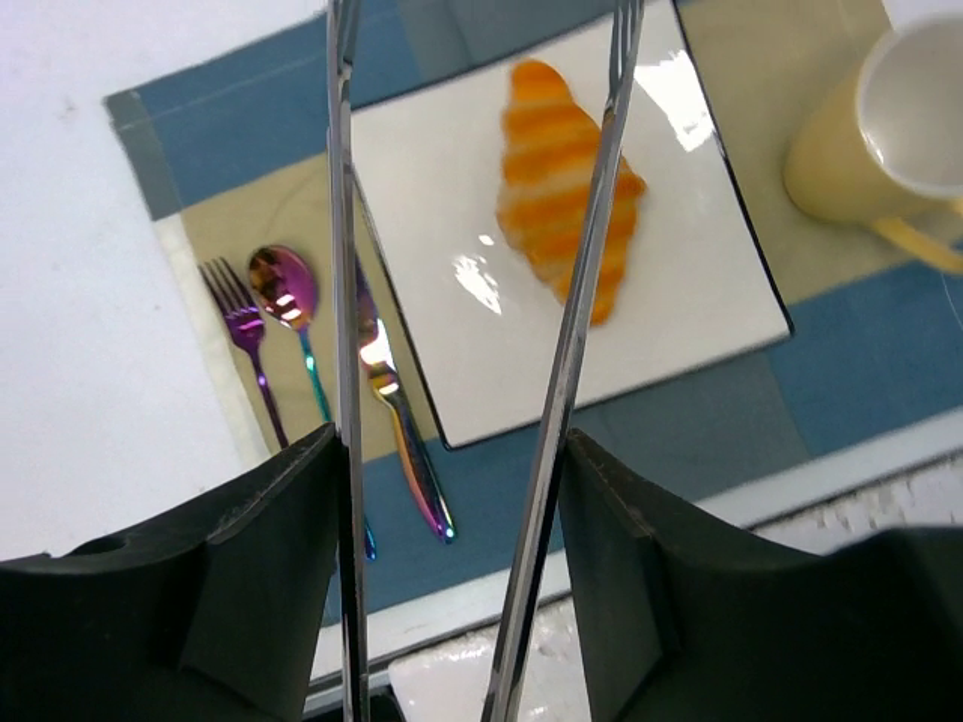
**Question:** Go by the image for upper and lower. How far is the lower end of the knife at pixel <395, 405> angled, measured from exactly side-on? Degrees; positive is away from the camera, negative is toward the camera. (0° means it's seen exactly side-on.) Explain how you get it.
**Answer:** Ends: lower <444, 544>; upper <347, 266>
Axis, upper to lower (right, down, forward): [0.33, 0.95, 0.00]
Result: 2

